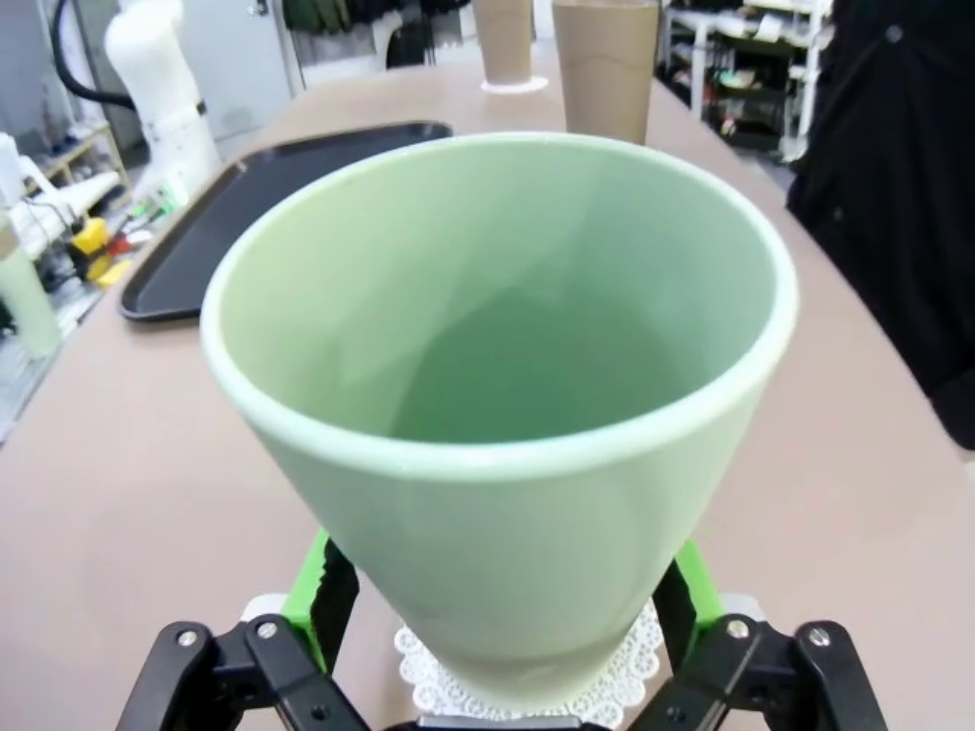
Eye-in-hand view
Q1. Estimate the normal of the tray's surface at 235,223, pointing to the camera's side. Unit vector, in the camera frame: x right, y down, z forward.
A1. x=-0.10, y=-0.73, z=-0.67

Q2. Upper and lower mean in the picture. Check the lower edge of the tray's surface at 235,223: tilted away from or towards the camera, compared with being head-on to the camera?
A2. Towards the camera.

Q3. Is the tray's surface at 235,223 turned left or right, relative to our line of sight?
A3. Left.

